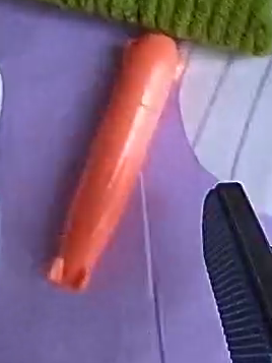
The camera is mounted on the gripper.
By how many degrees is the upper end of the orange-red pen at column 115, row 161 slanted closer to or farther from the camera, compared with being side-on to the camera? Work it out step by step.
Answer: Ends: upper column 161, row 34; lower column 67, row 288
Axis, lower to upper (right, down, forward): (0.35, -0.94, -0.04)
Result: closer by 1 degree
